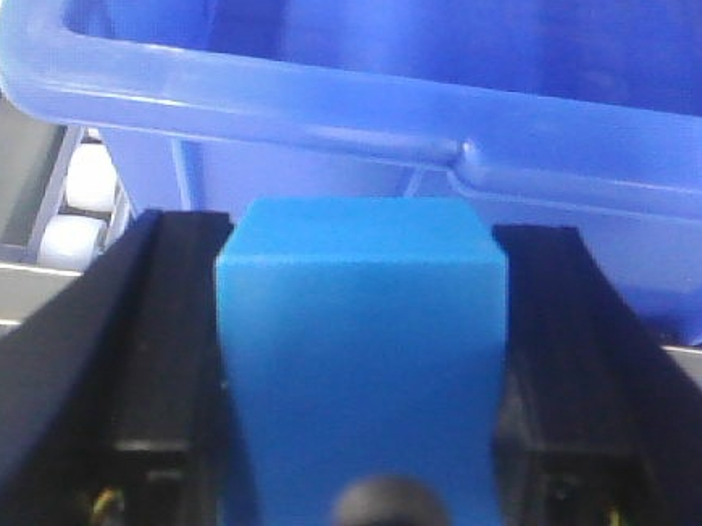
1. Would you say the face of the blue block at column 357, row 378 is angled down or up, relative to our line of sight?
down
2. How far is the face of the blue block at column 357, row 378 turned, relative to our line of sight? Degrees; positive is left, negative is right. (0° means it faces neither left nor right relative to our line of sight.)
-3
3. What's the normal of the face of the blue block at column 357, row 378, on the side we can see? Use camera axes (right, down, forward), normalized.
x=0.03, y=0.41, z=-0.91
